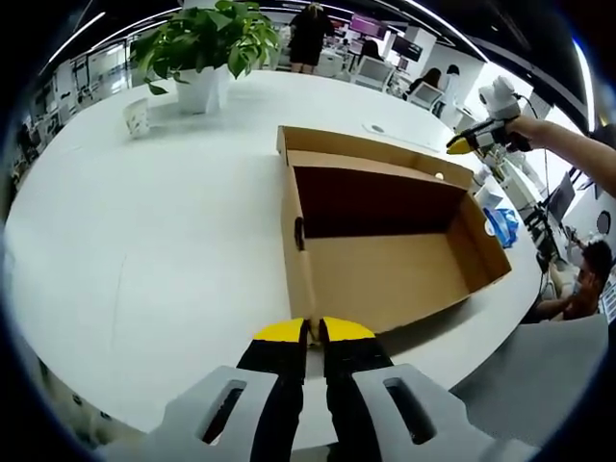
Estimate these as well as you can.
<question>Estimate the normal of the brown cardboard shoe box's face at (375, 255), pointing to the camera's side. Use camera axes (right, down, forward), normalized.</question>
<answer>(0.22, -0.51, -0.83)</answer>
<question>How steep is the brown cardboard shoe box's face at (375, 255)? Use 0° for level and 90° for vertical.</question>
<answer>4 deg.</answer>
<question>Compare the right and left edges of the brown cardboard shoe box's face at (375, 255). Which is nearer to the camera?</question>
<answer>The left edge.</answer>
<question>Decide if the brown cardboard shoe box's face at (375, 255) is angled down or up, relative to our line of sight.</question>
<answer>Up.</answer>
